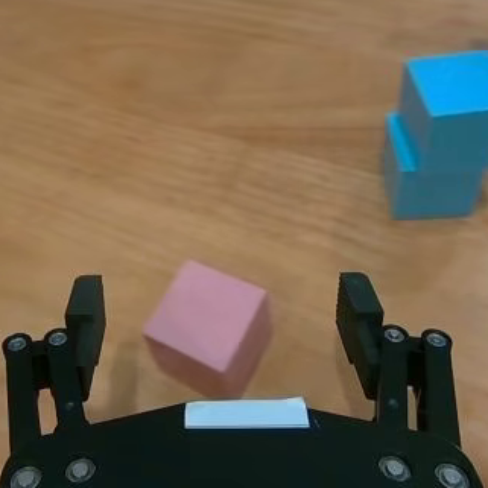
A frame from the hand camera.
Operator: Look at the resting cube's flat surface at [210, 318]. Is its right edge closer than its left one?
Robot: yes
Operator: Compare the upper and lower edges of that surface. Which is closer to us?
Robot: the lower edge
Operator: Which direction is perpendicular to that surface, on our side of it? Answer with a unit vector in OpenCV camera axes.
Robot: x=-0.09, y=-0.55, z=-0.83
